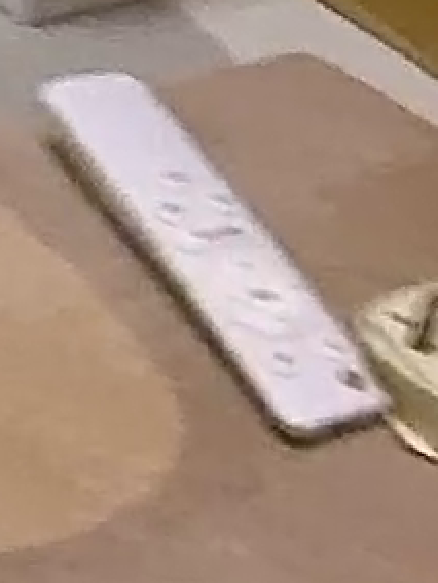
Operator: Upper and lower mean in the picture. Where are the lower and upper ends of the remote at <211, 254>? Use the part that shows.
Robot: <355, 441> and <58, 73>
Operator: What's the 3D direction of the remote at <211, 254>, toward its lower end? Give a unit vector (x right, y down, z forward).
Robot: [0.56, 0.67, -0.49]
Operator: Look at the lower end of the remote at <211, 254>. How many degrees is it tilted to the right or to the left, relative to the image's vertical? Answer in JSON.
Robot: {"direction": "right", "degrees": 39}
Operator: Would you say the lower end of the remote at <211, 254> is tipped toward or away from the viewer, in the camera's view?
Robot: toward
